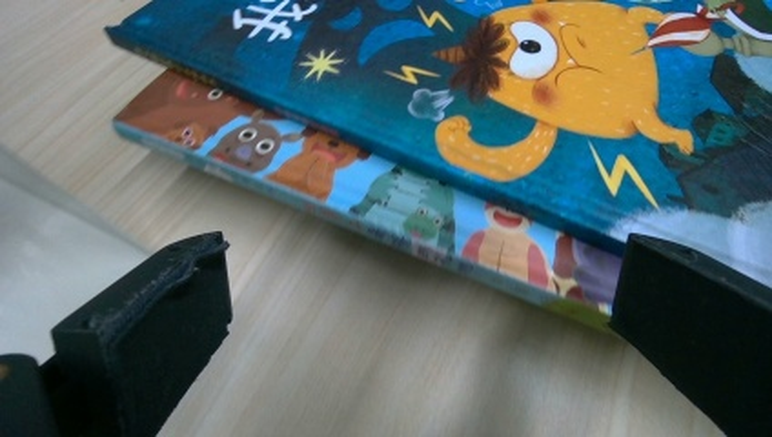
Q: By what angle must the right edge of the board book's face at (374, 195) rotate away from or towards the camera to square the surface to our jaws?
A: Turn it 3 deg away from the camera
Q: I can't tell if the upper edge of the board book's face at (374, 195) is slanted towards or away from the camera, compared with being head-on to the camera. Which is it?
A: Away
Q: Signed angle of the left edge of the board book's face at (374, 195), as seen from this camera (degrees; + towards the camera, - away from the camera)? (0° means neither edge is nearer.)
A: -6
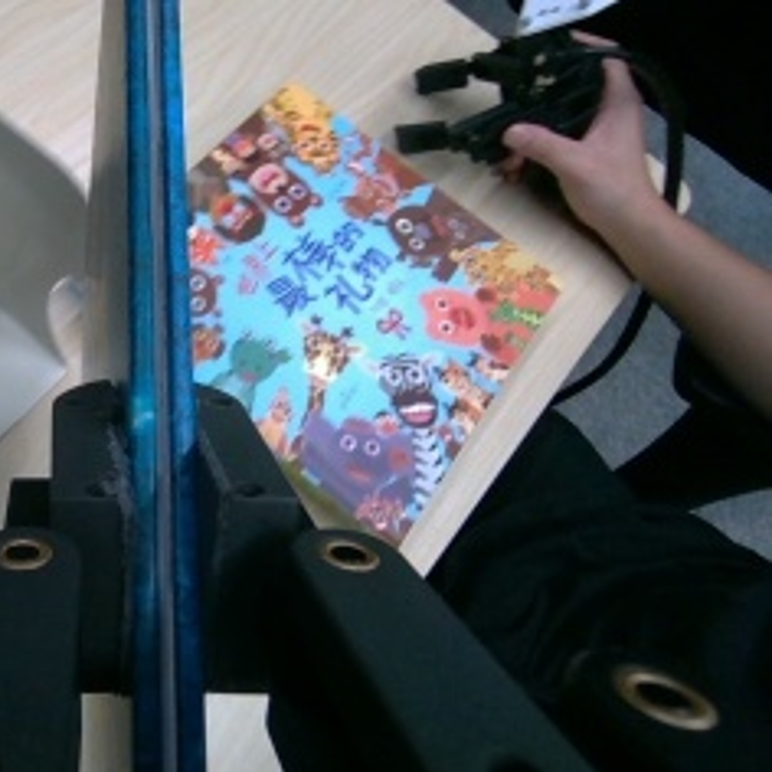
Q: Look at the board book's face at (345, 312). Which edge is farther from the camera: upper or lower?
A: Upper
